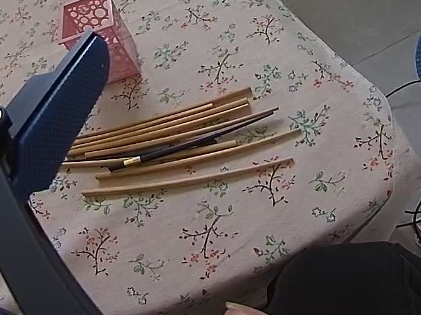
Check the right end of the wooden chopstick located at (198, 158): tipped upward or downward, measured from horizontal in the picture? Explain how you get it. Ends: right (300, 131); left (95, 175)
Result: Upward.
